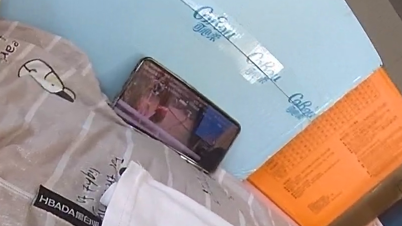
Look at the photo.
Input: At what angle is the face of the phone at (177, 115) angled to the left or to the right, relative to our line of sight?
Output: 29 degrees right
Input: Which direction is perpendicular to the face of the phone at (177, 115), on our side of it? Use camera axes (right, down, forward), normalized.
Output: x=0.53, y=0.08, z=-0.84
